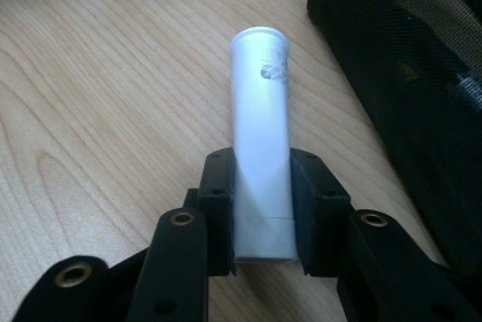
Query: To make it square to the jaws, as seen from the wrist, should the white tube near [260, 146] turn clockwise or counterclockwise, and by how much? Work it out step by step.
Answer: Ends: upper [253, 27]; lower [267, 261]
Axis, lower to upper (right, down, forward): [-0.04, -0.96, 0.29]
Fingers: [-0.03, -0.31, 0.95]
Result: turn it clockwise by 2 degrees
